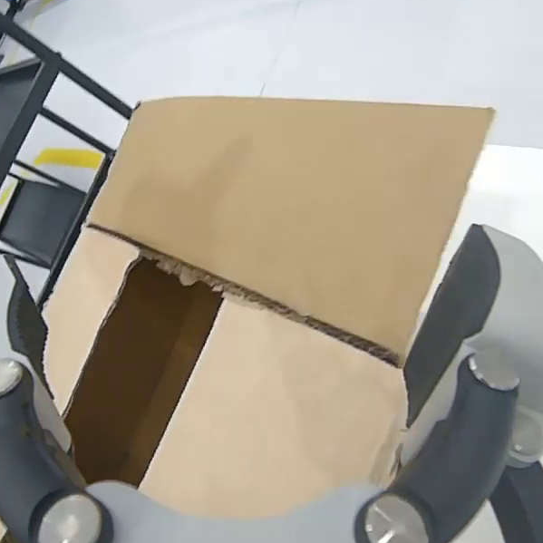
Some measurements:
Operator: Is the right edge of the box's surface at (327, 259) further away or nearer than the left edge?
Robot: nearer
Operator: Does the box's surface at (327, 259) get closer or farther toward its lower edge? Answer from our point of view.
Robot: closer
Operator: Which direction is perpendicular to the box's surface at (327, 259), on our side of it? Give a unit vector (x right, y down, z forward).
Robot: [-0.58, -0.26, -0.77]
